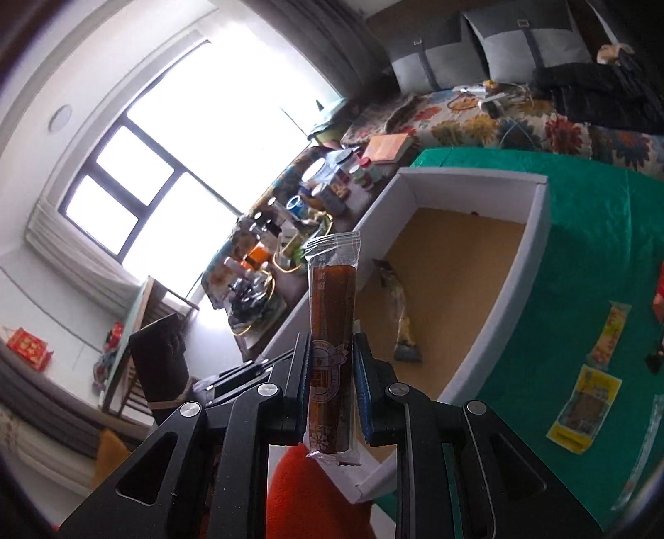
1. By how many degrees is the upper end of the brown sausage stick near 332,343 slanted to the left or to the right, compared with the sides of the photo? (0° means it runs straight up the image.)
right by 2°
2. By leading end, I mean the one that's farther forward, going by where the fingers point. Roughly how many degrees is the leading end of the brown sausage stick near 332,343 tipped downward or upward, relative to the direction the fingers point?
up by 61°
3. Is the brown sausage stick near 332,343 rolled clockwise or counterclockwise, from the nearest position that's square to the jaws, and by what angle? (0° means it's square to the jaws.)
CW by 3°
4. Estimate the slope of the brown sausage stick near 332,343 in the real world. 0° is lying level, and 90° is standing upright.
20°
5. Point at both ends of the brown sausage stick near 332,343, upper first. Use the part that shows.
336,231 and 326,454
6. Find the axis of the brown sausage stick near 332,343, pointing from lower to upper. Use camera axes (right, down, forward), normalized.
[0.04, -0.96, 0.27]
